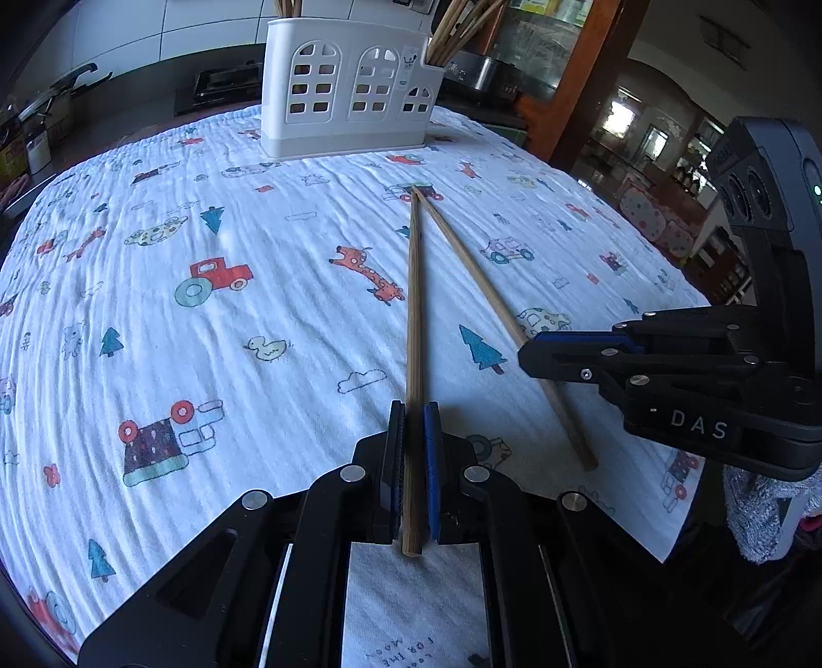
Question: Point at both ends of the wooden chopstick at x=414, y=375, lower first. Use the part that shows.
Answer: x=413, y=555 and x=414, y=192

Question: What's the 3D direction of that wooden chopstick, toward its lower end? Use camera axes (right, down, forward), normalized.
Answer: [-0.01, 0.80, -0.59]

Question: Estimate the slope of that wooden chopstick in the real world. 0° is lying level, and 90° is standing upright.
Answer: 2°

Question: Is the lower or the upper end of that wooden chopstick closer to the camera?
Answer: The lower end

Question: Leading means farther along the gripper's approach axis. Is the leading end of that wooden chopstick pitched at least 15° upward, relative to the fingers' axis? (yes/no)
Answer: Yes

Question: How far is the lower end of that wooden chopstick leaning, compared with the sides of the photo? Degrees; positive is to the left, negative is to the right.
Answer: 0

